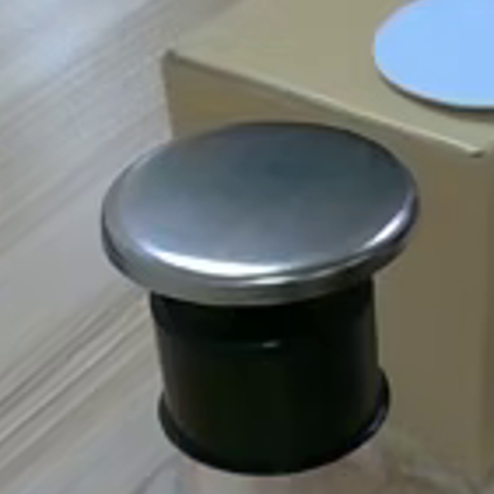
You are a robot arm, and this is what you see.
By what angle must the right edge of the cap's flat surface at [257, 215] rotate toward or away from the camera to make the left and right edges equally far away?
turn it away from the camera by 7°

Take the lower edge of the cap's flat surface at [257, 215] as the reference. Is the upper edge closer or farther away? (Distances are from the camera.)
farther away

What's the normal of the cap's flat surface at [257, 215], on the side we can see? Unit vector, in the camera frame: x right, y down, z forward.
(-0.07, -0.83, -0.55)

